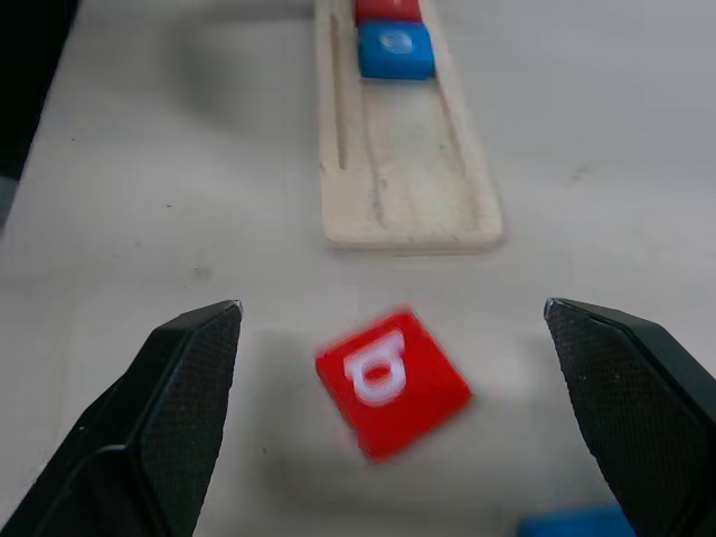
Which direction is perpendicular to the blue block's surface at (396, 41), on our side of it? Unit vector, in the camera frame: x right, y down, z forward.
(0.07, -0.50, -0.86)
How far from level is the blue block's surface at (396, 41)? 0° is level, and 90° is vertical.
3°
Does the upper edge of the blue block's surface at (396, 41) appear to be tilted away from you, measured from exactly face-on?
yes
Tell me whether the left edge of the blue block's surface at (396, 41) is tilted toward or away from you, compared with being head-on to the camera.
toward
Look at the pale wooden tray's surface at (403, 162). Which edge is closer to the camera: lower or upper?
lower
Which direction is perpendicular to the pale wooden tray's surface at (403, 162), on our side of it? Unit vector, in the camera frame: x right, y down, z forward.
(0.07, -0.54, -0.84)
